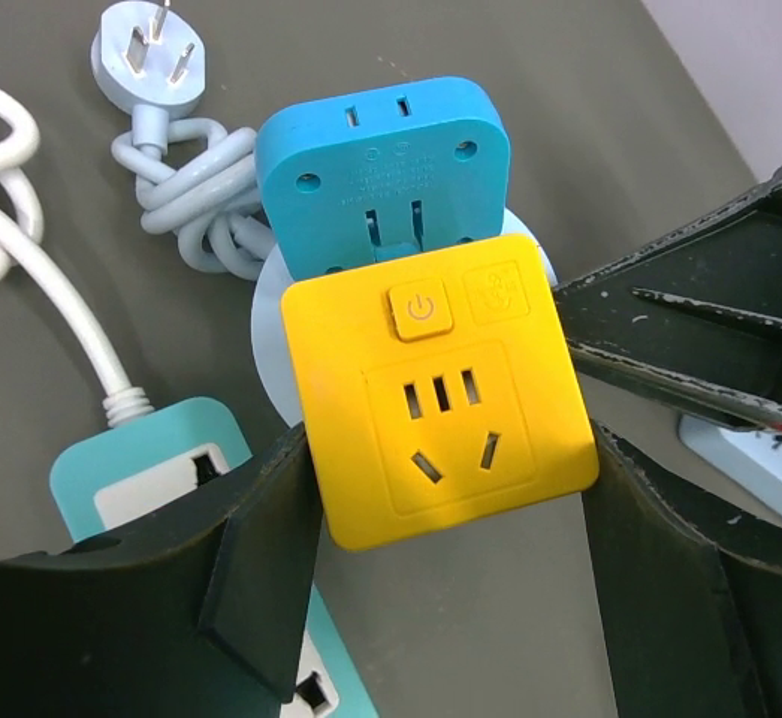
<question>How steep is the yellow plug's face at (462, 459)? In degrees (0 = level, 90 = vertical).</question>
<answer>22°</answer>
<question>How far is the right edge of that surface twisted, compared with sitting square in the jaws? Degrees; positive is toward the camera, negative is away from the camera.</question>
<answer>-5</answer>
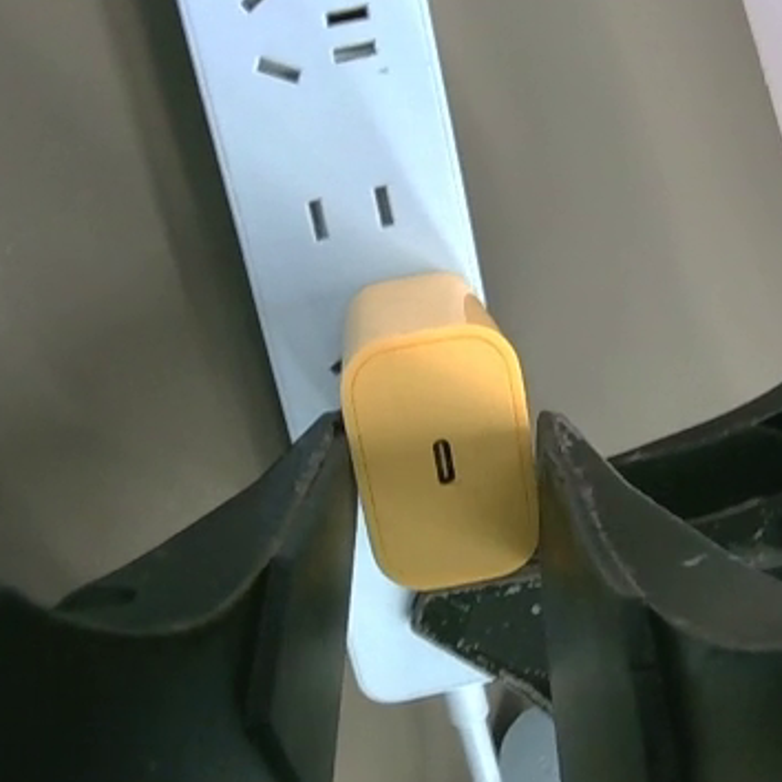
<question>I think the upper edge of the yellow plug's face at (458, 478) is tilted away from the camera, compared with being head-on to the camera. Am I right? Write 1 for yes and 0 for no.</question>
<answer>0</answer>
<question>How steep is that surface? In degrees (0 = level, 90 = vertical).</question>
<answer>42°</answer>
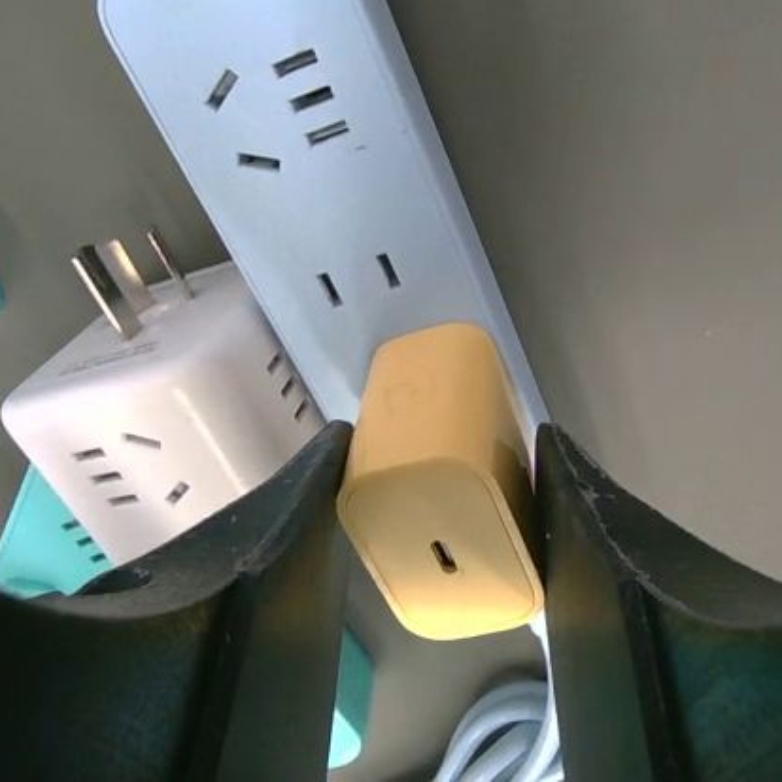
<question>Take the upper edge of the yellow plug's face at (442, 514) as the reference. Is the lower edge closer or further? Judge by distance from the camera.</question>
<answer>further</answer>
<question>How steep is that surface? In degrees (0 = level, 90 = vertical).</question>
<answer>8°</answer>
